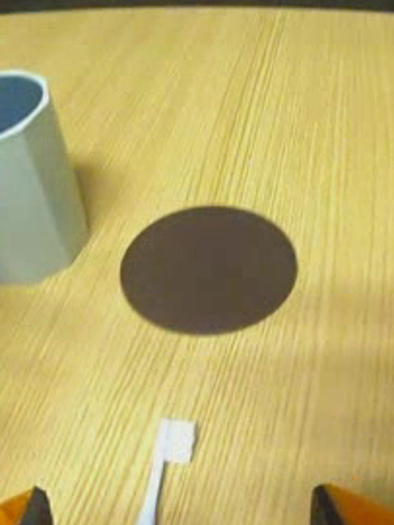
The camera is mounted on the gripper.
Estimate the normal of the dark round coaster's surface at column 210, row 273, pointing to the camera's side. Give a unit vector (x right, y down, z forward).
[-0.09, -0.64, -0.76]
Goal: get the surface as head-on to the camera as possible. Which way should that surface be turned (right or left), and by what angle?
turn it right by 6°
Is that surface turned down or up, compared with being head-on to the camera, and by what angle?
up by 39°
